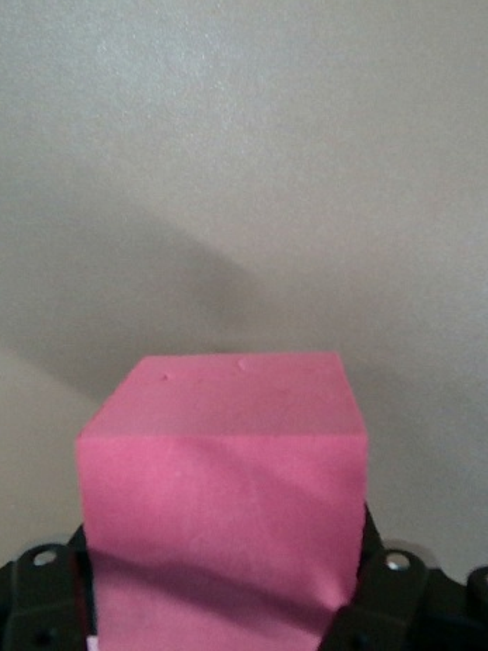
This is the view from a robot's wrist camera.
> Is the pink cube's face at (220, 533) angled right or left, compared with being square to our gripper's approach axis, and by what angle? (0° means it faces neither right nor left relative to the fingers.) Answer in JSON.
{"direction": "left", "degrees": 2}
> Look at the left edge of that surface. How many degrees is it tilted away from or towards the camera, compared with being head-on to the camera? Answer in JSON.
{"direction": "away", "degrees": 8}
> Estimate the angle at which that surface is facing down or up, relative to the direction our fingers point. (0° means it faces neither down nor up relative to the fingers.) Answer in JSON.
{"direction": "down", "degrees": 8}
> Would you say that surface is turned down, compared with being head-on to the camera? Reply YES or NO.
YES
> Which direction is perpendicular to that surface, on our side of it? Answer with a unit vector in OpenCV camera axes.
x=-0.09, y=0.23, z=-0.97
